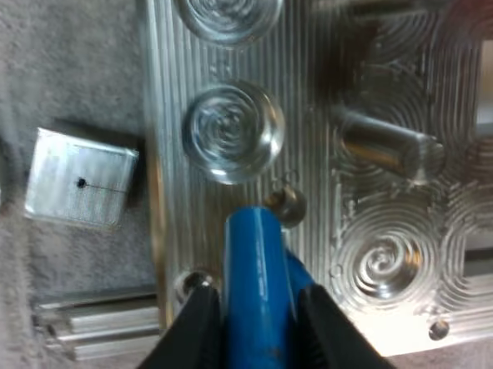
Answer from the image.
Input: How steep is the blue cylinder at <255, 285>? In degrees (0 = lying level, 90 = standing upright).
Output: 72°
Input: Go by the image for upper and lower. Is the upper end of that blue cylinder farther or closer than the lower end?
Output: farther
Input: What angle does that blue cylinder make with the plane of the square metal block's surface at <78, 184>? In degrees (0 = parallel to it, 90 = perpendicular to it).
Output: 71°
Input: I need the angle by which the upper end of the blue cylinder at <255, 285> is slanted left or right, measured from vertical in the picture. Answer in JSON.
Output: {"direction": "left", "degrees": 1}
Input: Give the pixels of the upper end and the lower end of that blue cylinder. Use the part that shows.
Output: <254, 207> and <256, 368>
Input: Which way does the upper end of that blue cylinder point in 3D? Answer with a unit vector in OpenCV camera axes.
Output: [0.01, -0.47, 0.88]
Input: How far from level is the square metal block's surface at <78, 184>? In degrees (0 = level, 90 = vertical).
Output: 1°
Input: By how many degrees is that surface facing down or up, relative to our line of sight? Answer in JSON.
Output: {"direction": "down", "degrees": 14}
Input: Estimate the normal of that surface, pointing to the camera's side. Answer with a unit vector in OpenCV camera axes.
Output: [0.23, 0.24, -0.94]
